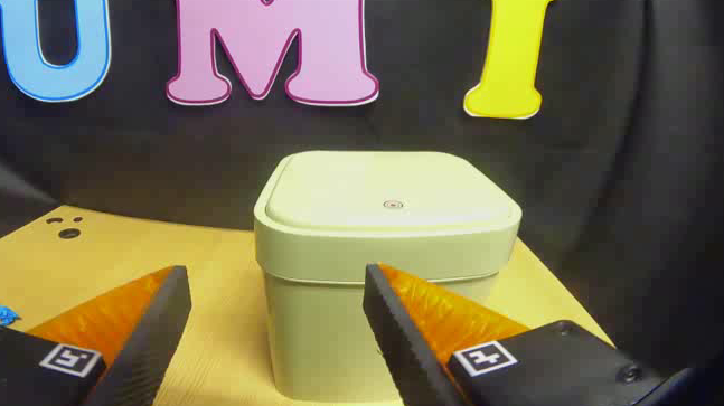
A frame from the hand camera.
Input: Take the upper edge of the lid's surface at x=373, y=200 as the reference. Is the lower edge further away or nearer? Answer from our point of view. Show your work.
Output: Normal (right, down, forward): (0.05, -0.90, -0.42)
Result: nearer
